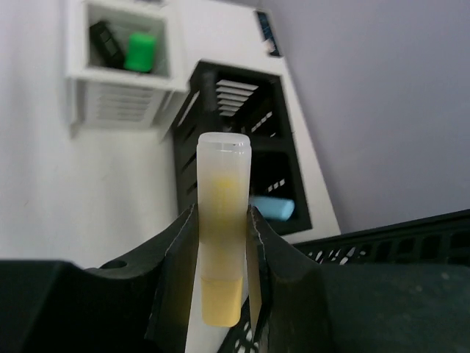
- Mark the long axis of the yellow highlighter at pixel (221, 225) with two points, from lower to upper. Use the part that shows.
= (222, 327) and (221, 132)
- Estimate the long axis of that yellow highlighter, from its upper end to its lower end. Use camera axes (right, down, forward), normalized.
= [-0.01, 0.96, 0.29]
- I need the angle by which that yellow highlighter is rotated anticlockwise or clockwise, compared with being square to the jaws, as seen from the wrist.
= 0°
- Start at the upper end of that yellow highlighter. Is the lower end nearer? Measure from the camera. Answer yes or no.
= No
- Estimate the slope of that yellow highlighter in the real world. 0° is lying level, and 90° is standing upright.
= 33°
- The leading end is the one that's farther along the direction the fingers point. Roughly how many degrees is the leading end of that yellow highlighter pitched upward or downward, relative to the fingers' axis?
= Upward by 57°
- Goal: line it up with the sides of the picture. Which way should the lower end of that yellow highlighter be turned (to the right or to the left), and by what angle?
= 0°
